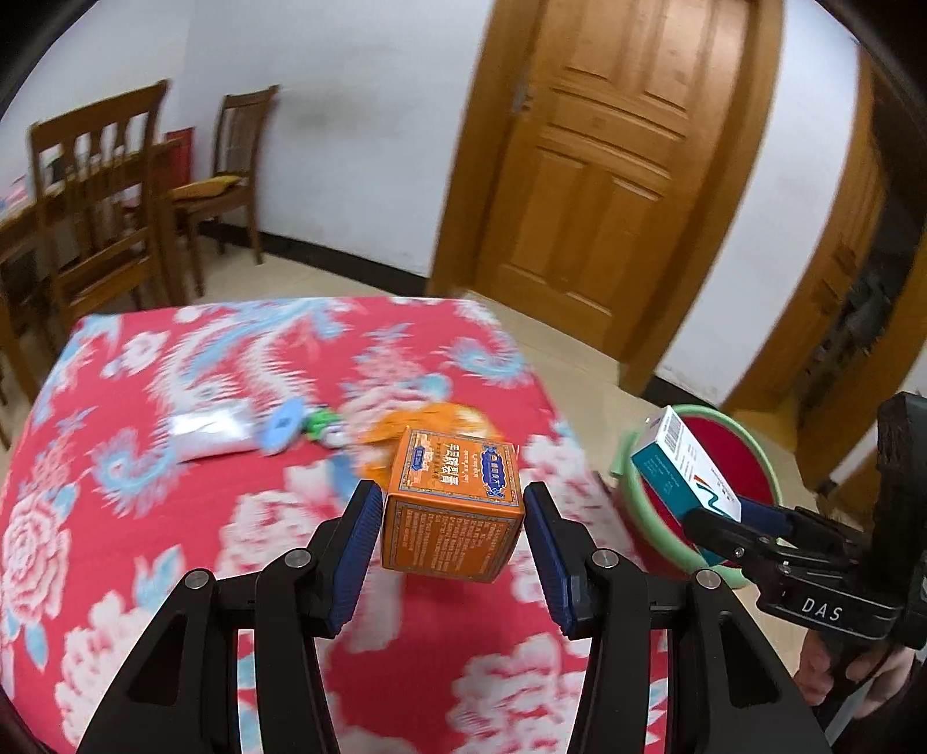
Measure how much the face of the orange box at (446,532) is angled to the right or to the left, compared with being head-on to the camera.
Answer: Left by 5 degrees.
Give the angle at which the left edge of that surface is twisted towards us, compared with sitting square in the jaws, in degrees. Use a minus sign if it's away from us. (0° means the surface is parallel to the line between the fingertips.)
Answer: -2
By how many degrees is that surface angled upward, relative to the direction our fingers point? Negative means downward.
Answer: -14
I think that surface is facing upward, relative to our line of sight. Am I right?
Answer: No.
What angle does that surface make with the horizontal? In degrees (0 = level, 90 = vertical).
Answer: 76 degrees.
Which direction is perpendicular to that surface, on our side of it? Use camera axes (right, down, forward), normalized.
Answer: [-0.01, 0.44, -0.90]
